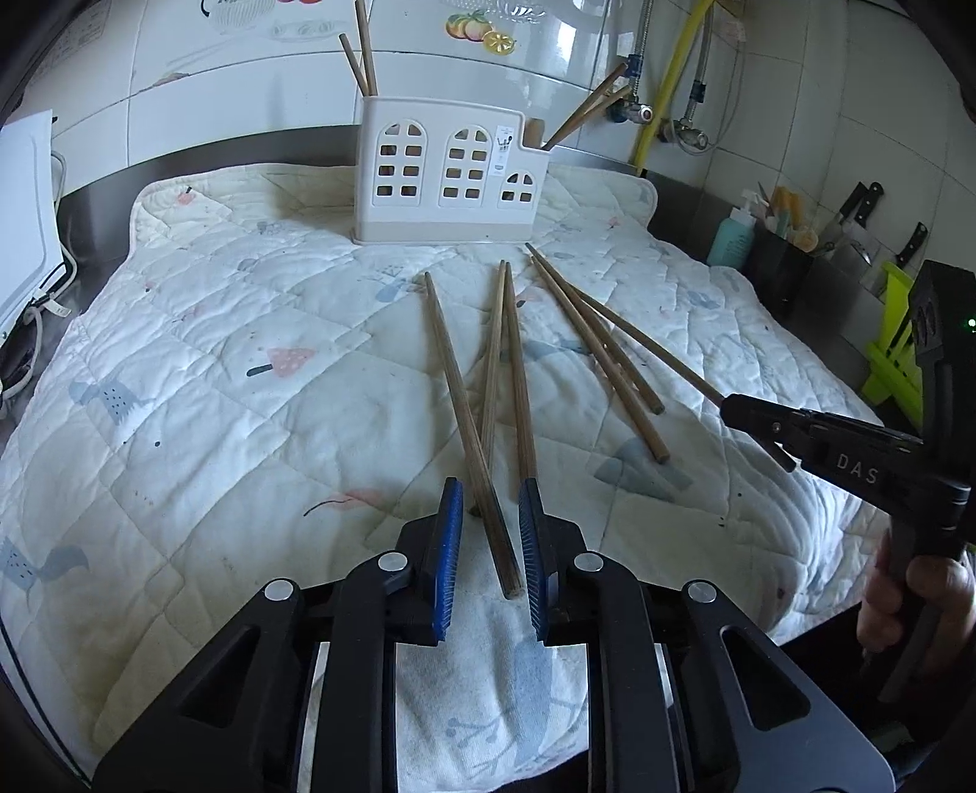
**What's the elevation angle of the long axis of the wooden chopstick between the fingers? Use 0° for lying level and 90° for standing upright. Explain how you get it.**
Ends: upper (426, 272); lower (515, 597)
Axis, lower to upper (right, down, forward): (-0.23, -0.66, 0.71)
Up: (0.15, -0.74, -0.66)
Result: 1°

